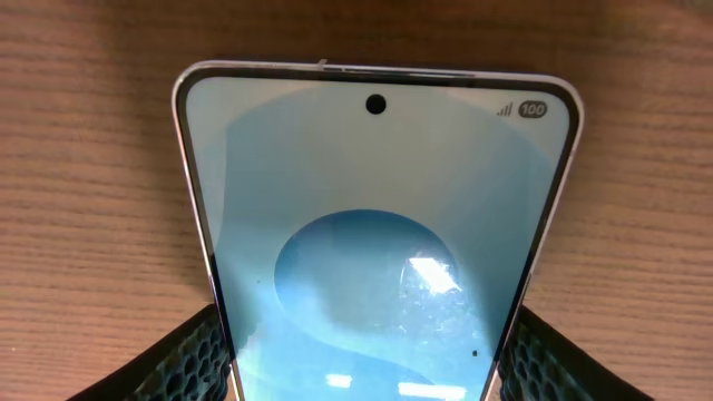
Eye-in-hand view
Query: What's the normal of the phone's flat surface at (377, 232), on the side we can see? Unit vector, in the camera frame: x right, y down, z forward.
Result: [-0.03, 0.47, -0.88]
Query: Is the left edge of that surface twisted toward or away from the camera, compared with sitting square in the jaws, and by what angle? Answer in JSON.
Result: {"direction": "away", "degrees": 1}
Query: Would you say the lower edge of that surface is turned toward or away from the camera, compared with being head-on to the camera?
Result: Away
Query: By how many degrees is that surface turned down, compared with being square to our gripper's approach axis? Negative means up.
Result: 2
